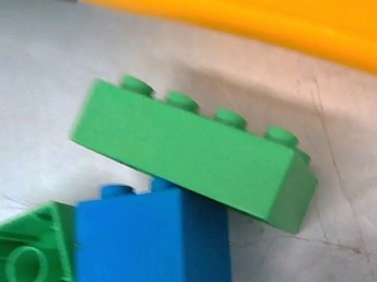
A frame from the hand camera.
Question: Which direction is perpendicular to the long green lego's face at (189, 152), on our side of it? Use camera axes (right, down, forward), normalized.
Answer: [-0.46, -0.30, -0.84]

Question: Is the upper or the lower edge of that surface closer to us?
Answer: lower

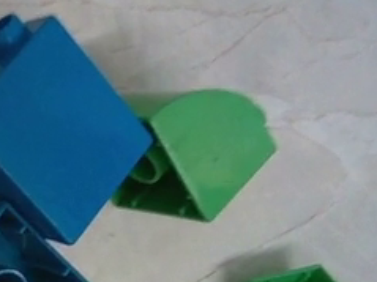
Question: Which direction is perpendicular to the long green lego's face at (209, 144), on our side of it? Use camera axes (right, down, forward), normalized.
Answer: [0.73, 0.01, -0.68]

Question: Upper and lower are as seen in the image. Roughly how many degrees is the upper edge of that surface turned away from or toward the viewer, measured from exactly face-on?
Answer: 1° toward

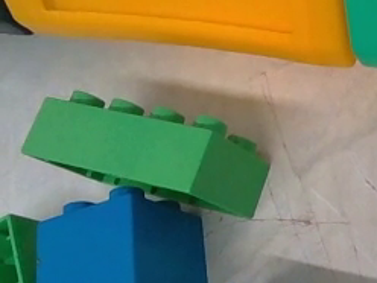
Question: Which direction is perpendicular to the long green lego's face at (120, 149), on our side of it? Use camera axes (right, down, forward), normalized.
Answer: [-0.60, -0.30, -0.74]

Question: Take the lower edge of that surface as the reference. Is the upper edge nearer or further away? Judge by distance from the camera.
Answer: further away

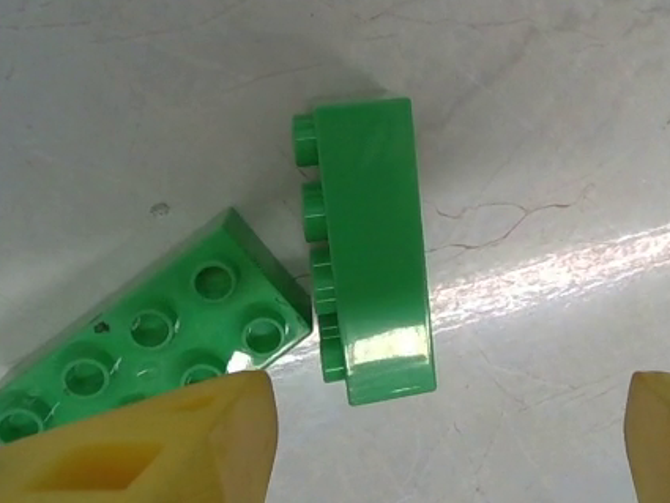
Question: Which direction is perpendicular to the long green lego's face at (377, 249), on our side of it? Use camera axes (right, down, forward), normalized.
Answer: [0.03, 0.32, -0.95]

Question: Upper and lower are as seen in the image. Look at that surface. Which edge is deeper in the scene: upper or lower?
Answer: lower

